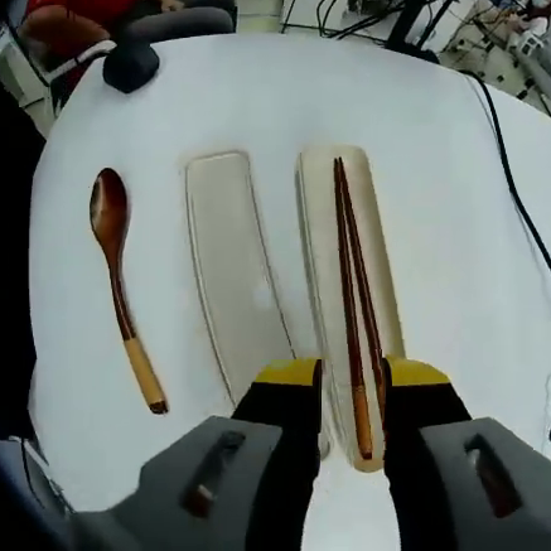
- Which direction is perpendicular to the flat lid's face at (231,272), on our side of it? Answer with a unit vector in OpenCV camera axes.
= [0.02, -0.16, -0.99]
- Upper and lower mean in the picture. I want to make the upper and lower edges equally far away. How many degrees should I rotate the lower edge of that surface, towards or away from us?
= turn it away from us by 10 degrees
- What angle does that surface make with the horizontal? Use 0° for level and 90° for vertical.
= 0 degrees
